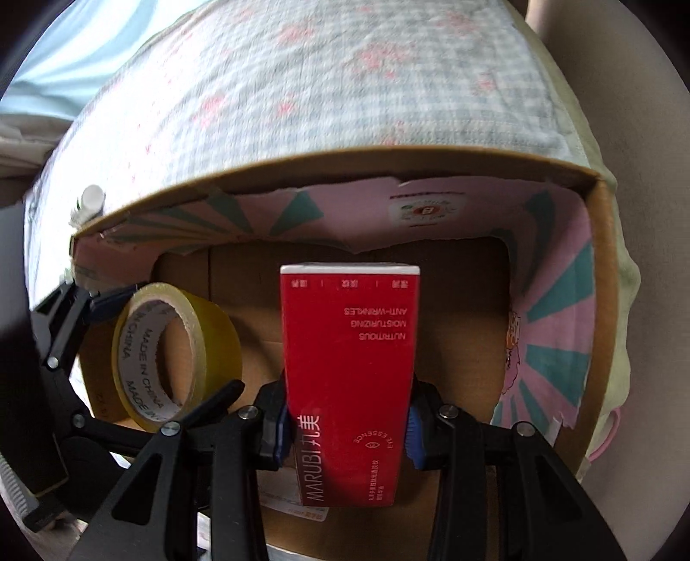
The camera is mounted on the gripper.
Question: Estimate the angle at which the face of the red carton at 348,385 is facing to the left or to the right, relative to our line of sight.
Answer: to the right by 1°

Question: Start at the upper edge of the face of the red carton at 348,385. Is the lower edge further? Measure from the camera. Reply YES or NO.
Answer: YES

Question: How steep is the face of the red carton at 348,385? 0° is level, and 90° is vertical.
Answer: 16°

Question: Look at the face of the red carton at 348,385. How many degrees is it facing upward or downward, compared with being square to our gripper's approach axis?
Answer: upward by 8°

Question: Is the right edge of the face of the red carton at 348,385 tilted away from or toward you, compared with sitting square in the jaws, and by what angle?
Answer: 0°

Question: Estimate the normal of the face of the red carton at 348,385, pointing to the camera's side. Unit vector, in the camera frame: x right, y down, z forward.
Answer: [0.00, 0.08, -1.00]

